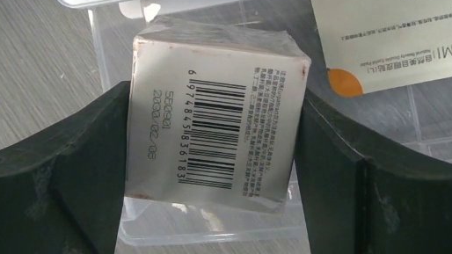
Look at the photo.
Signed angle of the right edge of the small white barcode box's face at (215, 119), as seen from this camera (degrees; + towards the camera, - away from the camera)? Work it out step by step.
Normal (right, down, forward): (-0.03, 0.40, -0.91)
Result: 4

